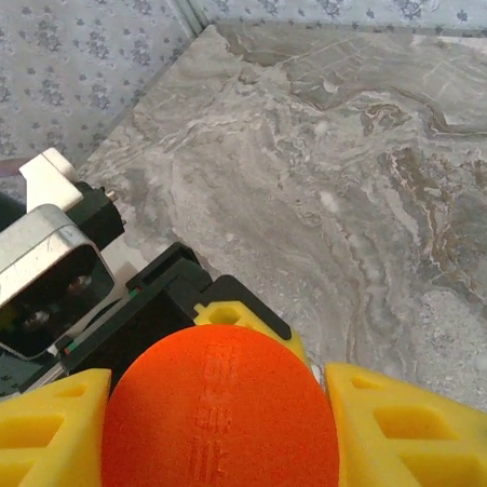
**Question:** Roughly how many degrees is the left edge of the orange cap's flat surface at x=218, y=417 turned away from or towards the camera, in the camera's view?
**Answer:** away by 4°

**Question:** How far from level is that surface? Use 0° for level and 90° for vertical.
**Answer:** 23°

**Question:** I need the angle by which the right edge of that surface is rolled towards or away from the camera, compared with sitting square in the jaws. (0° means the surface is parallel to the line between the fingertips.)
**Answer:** towards by 4°

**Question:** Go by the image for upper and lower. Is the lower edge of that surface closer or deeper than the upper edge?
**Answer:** closer

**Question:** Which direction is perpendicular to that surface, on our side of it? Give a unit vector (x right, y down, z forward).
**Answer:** (-0.02, -0.53, -0.85)

